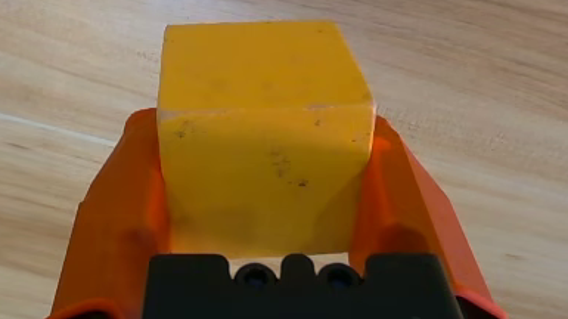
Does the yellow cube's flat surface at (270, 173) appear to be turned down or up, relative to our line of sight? Down.
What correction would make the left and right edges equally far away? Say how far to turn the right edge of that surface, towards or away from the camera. Turn it towards the camera by 7 degrees.
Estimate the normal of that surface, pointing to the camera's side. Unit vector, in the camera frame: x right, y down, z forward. x=0.12, y=0.59, z=-0.80
